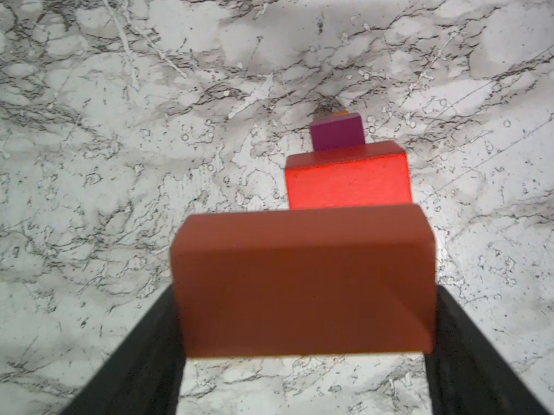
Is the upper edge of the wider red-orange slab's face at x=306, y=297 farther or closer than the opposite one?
Closer.
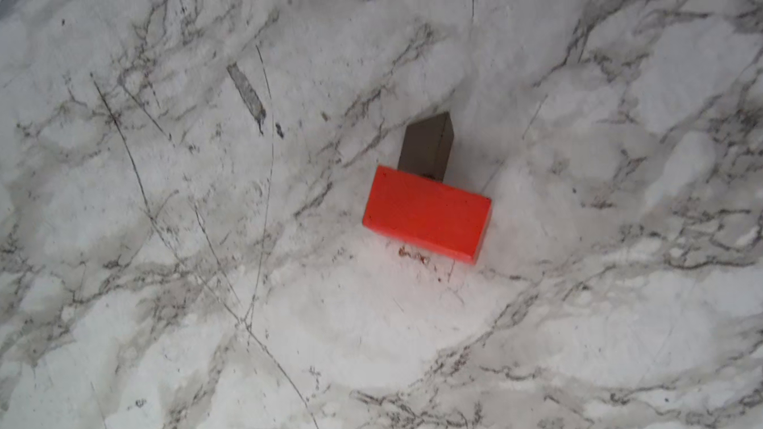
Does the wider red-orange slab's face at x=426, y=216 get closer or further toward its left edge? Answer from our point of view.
Further.
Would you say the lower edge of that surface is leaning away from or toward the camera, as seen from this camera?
Toward the camera.
